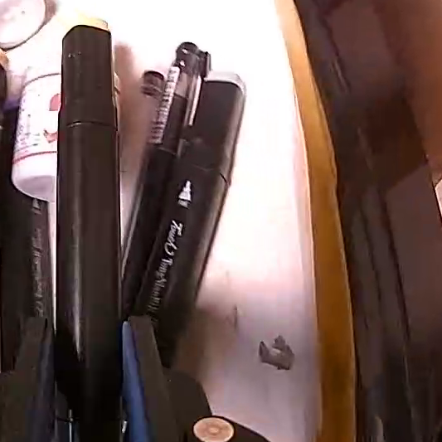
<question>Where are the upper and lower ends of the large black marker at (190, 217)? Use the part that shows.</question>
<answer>(225, 73) and (149, 359)</answer>
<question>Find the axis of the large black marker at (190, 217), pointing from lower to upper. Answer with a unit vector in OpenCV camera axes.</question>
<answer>(0.23, -0.94, 0.25)</answer>
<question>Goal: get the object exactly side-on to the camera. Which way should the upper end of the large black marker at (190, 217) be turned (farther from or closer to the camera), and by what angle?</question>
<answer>turn it 15 deg closer to the camera</answer>
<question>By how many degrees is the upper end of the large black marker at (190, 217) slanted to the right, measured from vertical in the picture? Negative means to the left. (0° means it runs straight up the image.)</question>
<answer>15</answer>
